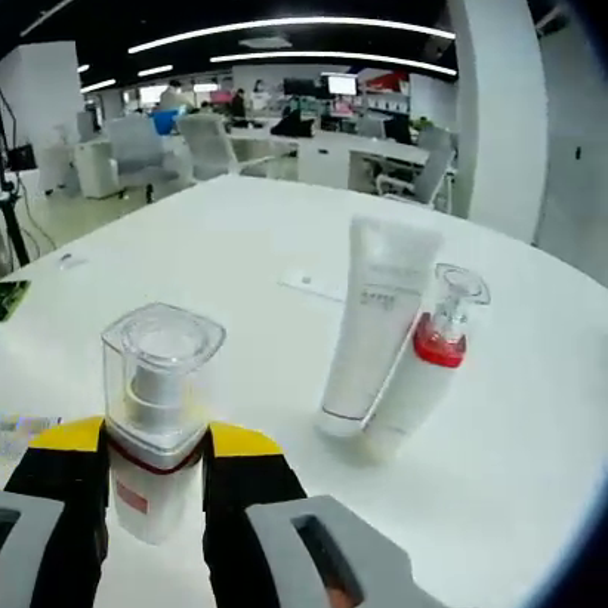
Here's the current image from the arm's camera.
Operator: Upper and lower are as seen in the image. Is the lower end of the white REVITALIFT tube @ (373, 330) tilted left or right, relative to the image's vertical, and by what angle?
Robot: 19° left.
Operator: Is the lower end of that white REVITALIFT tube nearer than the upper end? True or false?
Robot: False.
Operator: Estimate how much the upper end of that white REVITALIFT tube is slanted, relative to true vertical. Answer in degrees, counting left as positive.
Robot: 1
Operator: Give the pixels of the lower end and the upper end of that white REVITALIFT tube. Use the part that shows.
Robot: (329, 432) and (400, 222)
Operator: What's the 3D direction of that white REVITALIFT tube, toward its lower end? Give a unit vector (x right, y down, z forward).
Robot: [-0.15, 0.84, 0.51]
